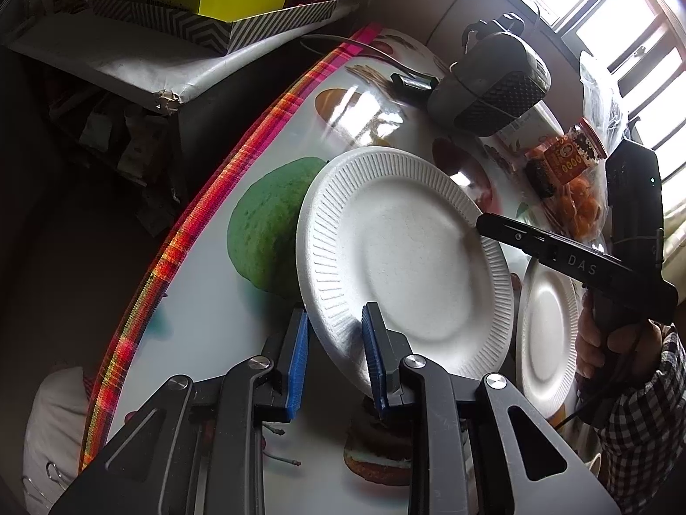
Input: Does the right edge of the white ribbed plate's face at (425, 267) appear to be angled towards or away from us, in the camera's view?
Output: Away from us
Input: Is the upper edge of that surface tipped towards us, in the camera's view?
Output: No
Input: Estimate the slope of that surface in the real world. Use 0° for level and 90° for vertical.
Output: 1 deg
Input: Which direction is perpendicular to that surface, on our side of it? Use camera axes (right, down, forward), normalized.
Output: (0.38, -0.30, -0.87)
